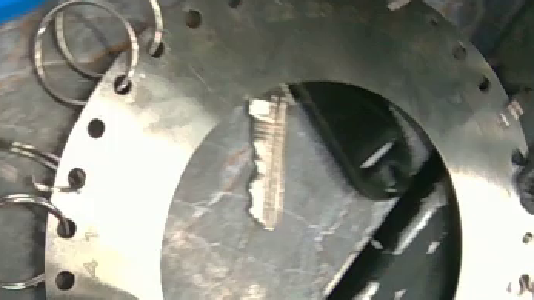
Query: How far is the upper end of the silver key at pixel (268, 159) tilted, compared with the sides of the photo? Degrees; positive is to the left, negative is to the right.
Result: -1
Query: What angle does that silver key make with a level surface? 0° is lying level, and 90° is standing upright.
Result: 0 degrees
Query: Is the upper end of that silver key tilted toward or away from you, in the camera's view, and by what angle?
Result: Away by 4 degrees
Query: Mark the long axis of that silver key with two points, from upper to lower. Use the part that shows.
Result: (269, 87) and (267, 229)
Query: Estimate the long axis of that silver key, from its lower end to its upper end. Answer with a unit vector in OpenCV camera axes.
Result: [0.00, -1.00, 0.09]
